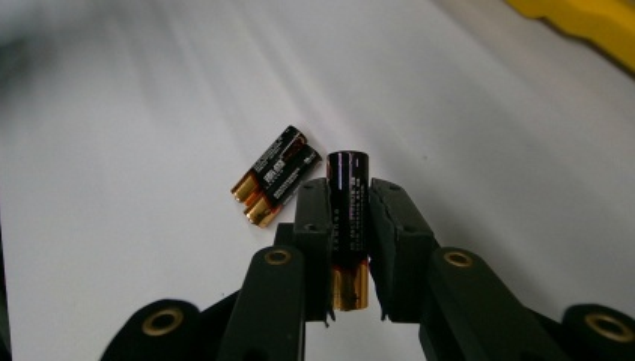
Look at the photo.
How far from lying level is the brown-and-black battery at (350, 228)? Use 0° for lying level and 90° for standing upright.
11 degrees
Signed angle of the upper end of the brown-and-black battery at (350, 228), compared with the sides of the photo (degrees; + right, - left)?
0
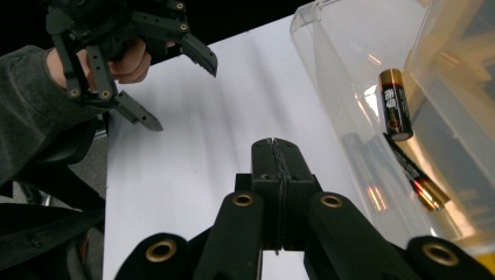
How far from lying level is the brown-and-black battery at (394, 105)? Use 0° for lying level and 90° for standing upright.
1 degree
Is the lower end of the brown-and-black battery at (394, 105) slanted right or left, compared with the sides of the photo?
Right
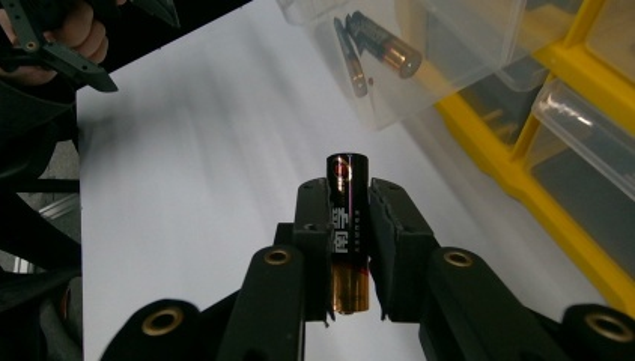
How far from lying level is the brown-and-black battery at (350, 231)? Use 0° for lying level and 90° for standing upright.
12 degrees
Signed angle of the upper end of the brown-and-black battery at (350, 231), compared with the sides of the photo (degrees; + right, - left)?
-2
